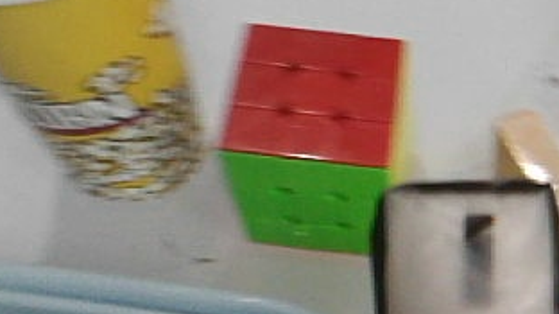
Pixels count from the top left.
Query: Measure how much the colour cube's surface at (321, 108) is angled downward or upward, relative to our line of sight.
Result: up by 39°
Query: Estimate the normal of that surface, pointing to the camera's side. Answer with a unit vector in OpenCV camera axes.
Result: (-0.11, -0.58, -0.80)
